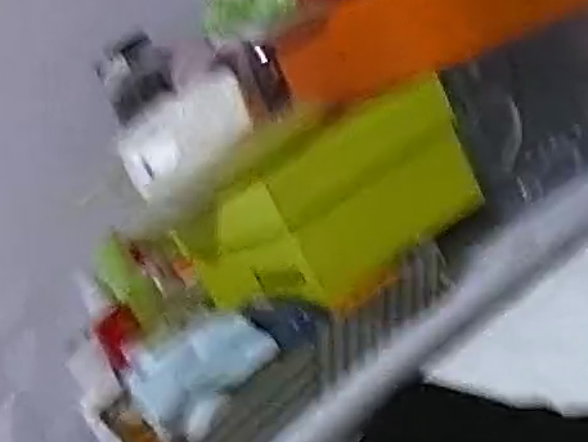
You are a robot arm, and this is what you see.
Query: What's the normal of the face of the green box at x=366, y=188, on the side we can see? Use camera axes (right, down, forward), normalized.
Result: [0.37, -0.07, -0.93]
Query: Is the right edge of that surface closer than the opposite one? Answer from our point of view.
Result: no
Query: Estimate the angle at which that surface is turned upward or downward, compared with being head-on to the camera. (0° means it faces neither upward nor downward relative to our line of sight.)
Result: 6 deg up
